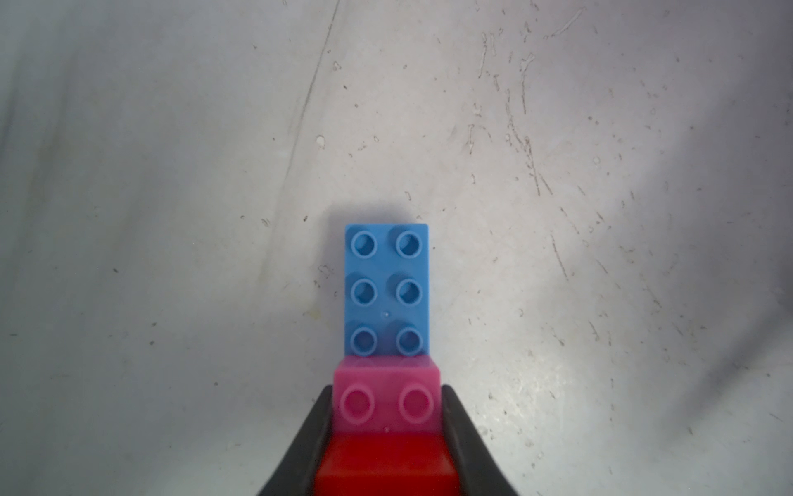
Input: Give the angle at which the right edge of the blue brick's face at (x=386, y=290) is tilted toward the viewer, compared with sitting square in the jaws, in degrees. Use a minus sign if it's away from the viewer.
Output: 1
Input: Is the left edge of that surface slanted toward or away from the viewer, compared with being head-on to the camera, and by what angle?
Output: away by 2°
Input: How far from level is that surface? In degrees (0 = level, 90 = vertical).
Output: 3°
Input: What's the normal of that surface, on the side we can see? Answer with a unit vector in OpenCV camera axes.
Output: (0.00, -0.08, -1.00)
